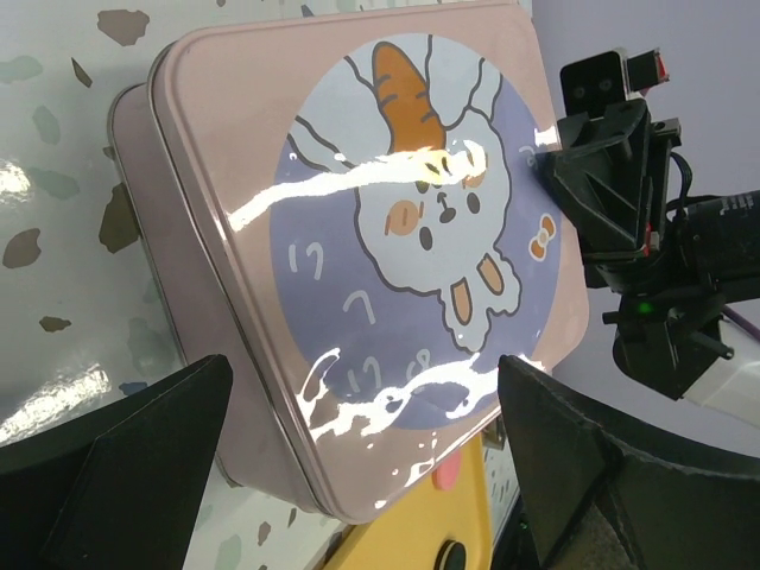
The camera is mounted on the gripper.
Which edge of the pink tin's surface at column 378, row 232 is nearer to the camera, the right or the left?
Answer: Left.
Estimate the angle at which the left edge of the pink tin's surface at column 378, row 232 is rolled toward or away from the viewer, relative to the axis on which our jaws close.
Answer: 39 deg toward.
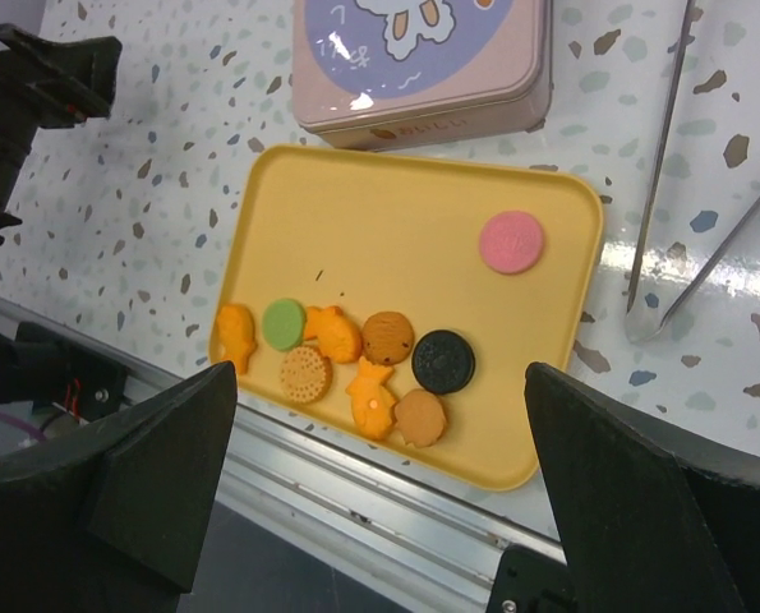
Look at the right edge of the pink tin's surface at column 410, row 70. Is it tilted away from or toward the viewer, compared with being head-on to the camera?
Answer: Toward.
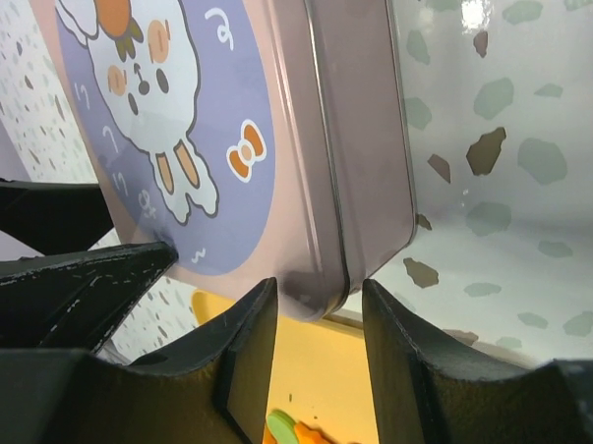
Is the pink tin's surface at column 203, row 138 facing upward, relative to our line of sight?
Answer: No.
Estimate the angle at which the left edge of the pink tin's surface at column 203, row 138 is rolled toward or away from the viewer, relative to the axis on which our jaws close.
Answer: 39 deg away.
